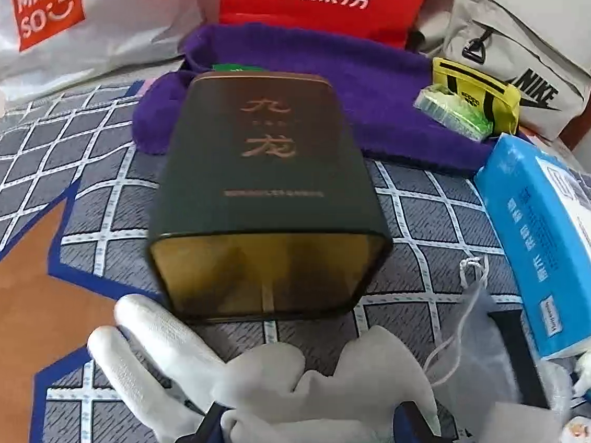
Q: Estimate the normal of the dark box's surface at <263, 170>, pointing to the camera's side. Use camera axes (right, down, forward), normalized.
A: [0.14, -0.65, -0.75]
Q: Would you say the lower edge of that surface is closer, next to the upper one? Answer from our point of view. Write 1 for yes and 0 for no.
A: 1
